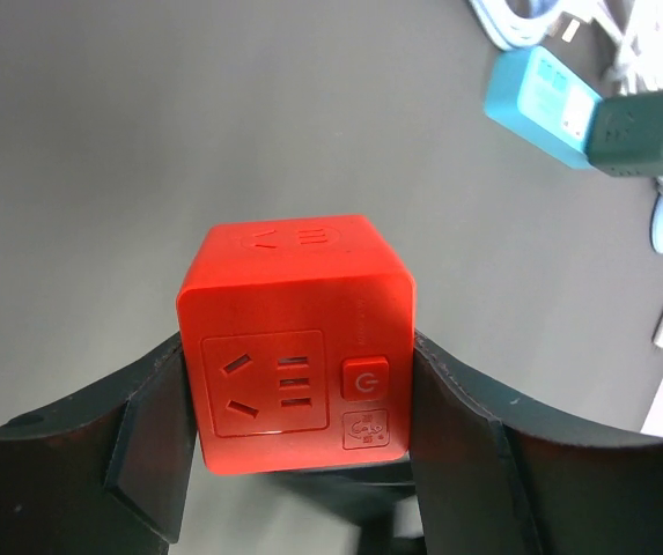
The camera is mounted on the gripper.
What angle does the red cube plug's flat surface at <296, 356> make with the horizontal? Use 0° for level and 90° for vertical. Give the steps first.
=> Normal (right, down, forward): (0.13, 0.33, -0.93)
Up: (0.58, 0.22, -0.79)
Result: 28 deg.
